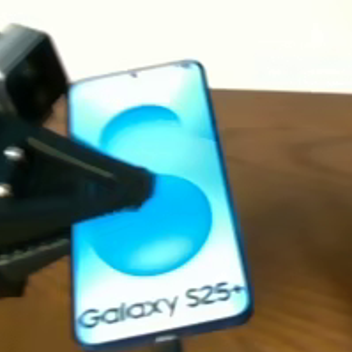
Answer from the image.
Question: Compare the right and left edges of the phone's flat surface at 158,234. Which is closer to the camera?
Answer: the right edge

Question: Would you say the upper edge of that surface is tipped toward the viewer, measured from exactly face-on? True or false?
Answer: false

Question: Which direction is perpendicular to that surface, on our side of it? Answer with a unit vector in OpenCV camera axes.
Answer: (-0.19, -0.62, -0.77)

